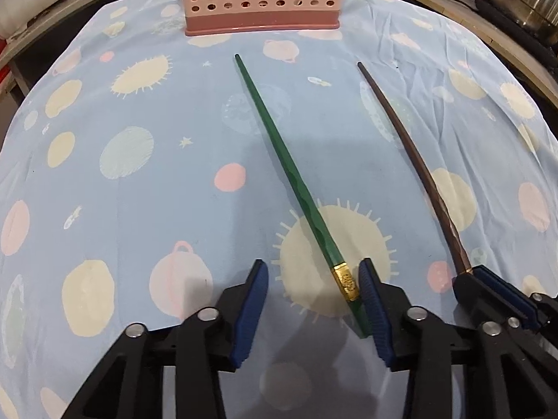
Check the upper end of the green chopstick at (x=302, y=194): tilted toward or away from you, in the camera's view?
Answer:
away
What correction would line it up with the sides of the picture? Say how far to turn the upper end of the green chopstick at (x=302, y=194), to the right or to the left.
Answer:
turn it right by 26°
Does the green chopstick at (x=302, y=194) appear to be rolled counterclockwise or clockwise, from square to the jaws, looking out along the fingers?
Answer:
CCW
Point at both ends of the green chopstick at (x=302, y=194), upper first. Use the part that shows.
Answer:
(x=236, y=54) and (x=371, y=333)
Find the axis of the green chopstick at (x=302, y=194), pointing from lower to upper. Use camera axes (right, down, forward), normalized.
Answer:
x=-0.36, y=-0.84, z=0.40
